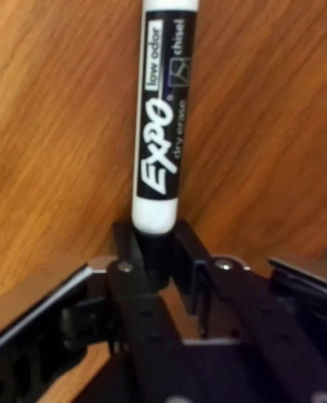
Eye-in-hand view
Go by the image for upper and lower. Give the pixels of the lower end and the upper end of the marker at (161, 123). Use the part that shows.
(152, 234) and (170, 0)
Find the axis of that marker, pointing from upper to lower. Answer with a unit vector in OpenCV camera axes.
(-0.08, 0.94, 0.34)
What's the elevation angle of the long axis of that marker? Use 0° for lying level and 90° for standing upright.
0 degrees
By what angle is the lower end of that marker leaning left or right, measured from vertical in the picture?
4 degrees left
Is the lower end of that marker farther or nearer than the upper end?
farther
